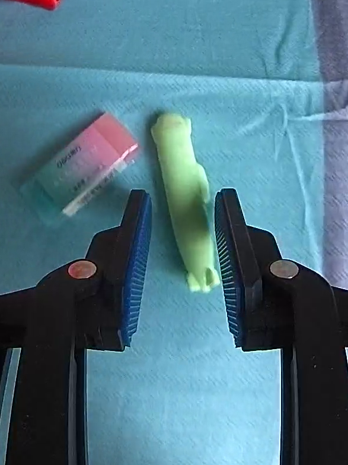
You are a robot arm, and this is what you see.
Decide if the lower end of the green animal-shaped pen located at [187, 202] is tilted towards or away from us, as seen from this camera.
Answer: towards
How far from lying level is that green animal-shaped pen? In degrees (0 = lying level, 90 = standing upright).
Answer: 3°
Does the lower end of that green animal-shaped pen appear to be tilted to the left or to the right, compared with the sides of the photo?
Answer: right
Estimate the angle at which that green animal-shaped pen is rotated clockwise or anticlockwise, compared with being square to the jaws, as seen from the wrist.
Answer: 15° anticlockwise
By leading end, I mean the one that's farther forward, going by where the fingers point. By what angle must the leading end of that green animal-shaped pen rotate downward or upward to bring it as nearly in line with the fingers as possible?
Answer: turn it 51° down
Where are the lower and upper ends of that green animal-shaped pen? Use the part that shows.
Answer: [206, 292] and [168, 112]
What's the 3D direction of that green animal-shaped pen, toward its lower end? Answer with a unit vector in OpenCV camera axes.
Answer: (0.19, 0.98, -0.07)
